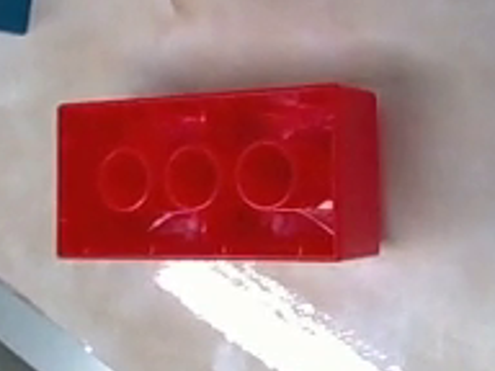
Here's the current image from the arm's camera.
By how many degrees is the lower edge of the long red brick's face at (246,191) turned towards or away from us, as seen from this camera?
towards us by 2 degrees
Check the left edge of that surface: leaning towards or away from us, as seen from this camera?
away from us
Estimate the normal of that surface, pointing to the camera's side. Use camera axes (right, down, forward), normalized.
x=-0.51, y=-0.04, z=-0.86
